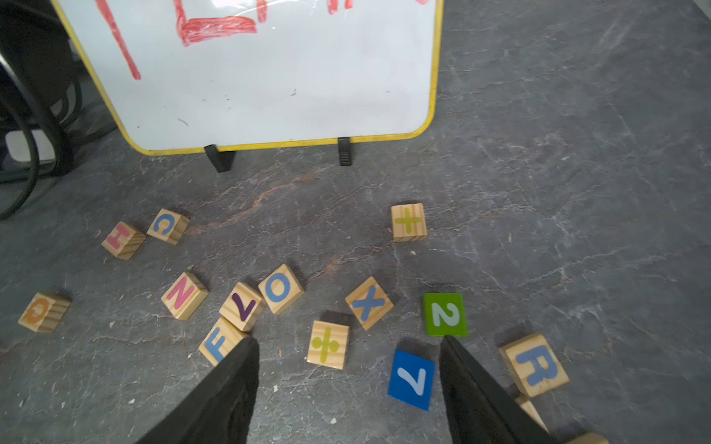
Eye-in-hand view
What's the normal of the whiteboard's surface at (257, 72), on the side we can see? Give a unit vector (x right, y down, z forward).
[-0.08, 0.54, -0.83]
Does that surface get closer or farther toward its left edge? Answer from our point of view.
Farther.
